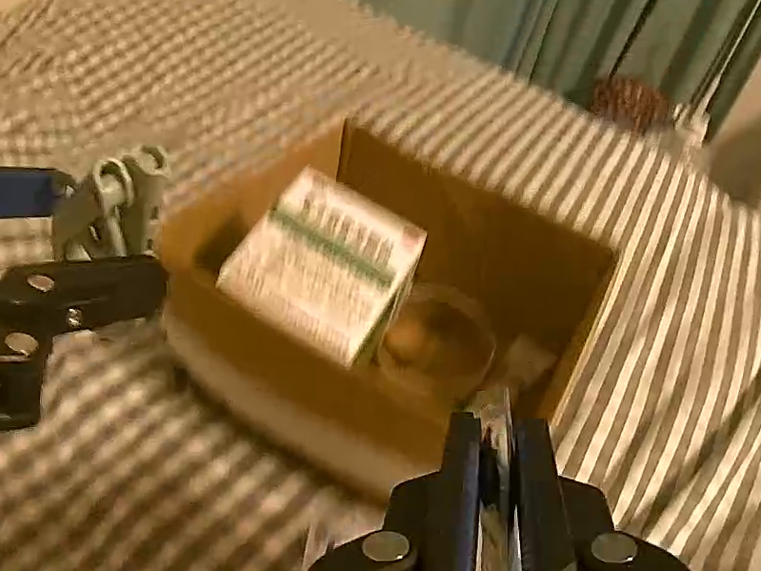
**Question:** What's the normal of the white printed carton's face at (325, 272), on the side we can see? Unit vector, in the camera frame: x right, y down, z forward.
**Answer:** (0.14, -0.49, -0.86)

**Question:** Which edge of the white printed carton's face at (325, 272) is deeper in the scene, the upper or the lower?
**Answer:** the upper edge

